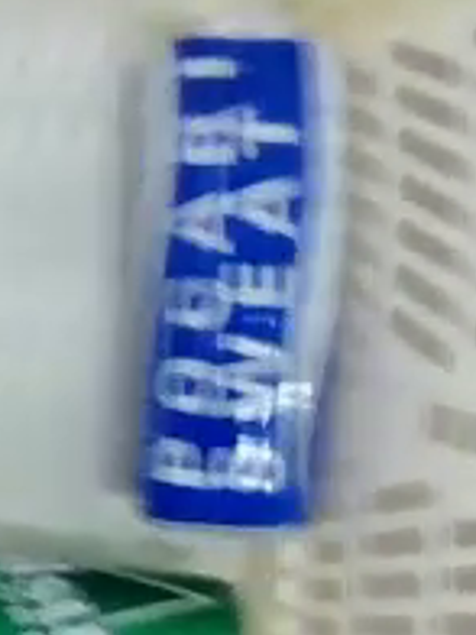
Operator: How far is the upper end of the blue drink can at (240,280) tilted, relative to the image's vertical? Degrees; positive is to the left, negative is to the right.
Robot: -4
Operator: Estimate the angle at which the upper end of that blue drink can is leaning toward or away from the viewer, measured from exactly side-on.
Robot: Toward by 1°.
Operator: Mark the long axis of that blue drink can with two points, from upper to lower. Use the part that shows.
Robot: (252,30) and (216,529)
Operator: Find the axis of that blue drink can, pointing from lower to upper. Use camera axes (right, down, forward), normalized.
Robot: [0.09, -0.99, -0.05]
